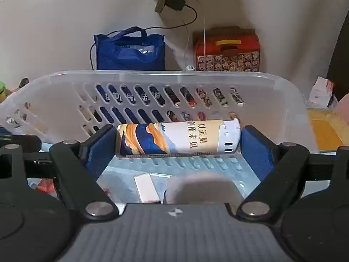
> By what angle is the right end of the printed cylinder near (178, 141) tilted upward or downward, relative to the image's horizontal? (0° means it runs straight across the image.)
1 deg up.
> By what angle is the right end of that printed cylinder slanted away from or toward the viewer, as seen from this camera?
0 deg.
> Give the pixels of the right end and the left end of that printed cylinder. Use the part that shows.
(241, 138) and (115, 140)
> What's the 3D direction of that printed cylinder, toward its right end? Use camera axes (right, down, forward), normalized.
x=1.00, y=-0.02, z=-0.02
